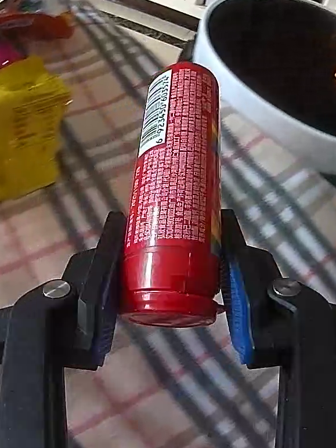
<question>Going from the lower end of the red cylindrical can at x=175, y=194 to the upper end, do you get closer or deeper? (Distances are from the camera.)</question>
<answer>Deeper</answer>
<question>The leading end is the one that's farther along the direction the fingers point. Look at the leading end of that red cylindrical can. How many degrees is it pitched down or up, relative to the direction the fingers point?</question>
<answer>Up by 37°</answer>
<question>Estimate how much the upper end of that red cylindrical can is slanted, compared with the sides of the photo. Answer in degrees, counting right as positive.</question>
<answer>4</answer>
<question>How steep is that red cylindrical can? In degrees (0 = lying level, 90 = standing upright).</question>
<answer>4°</answer>
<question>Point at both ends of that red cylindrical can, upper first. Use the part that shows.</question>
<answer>x=183, y=62 and x=166, y=326</answer>
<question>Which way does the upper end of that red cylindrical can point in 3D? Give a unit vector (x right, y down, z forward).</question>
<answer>(0.07, -0.92, 0.40)</answer>
